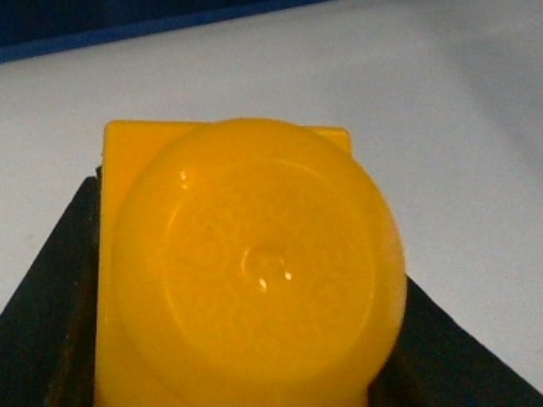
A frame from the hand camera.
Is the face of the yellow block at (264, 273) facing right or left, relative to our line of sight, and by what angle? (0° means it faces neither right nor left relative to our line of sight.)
10 deg right
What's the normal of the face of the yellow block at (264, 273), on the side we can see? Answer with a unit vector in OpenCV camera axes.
(0.19, -0.08, -0.98)
